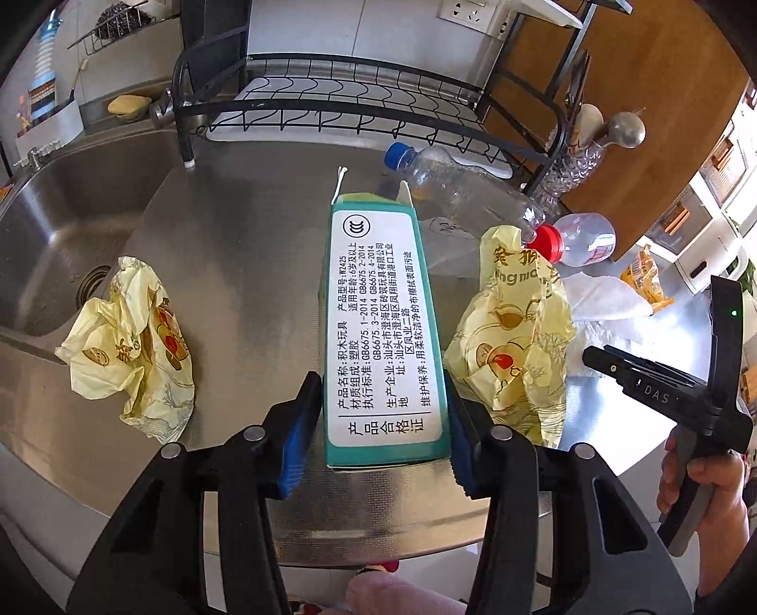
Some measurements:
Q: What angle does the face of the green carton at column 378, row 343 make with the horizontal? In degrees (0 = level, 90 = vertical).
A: 7 deg
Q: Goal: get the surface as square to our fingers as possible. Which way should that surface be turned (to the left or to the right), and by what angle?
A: Turn it to the left by 7 deg
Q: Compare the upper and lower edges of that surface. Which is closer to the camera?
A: The lower edge
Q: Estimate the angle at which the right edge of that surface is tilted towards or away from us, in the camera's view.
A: Away from us by 6 deg
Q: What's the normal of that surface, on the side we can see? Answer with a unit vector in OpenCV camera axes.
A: x=0.10, y=-0.46, z=-0.88
